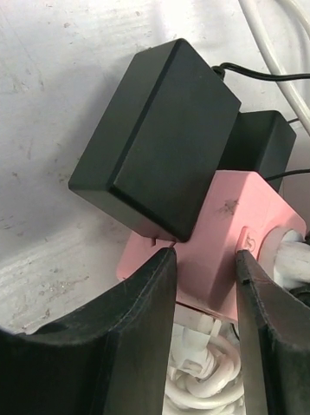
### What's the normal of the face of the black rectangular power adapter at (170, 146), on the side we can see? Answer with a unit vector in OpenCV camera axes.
x=0.58, y=0.00, z=-0.82

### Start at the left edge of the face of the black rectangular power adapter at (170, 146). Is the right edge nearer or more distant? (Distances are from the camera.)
more distant

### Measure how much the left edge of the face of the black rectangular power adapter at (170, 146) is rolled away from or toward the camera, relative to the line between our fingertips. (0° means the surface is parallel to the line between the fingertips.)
45° toward

